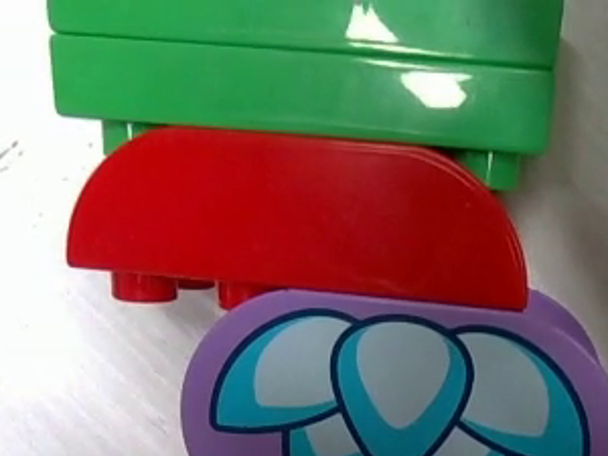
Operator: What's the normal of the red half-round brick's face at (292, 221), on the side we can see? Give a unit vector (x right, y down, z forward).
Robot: [-0.25, 0.02, -0.97]
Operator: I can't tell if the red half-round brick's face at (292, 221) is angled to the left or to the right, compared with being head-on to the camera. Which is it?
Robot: To the left.
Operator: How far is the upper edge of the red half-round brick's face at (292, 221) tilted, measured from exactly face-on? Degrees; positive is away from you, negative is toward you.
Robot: -1
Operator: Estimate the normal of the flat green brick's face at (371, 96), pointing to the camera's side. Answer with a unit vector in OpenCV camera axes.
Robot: [-0.19, 0.02, -0.98]
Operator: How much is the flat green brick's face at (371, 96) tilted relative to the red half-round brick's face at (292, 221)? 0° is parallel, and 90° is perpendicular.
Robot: 3 degrees.
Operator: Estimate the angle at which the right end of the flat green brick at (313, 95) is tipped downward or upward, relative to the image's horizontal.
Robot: 5 degrees downward.
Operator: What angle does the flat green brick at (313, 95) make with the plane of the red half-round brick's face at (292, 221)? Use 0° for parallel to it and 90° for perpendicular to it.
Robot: 2 degrees.
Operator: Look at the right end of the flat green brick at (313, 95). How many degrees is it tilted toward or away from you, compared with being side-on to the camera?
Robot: 13 degrees toward me.
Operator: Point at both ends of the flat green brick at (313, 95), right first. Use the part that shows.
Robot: (551, 118) and (53, 72)
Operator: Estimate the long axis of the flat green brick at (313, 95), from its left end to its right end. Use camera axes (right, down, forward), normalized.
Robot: [0.97, 0.07, -0.21]
